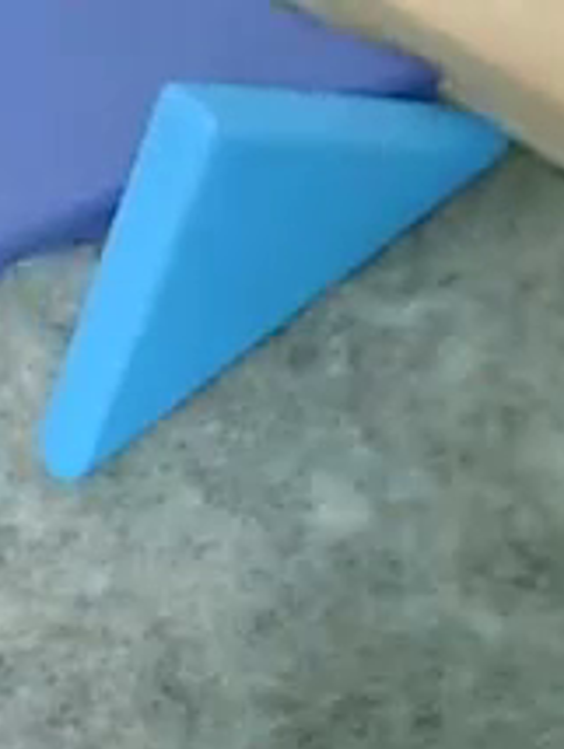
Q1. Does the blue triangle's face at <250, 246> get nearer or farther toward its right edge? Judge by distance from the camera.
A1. Farther

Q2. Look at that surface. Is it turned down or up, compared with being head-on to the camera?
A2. Down

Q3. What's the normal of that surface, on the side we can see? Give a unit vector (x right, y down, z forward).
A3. x=0.56, y=0.60, z=-0.57

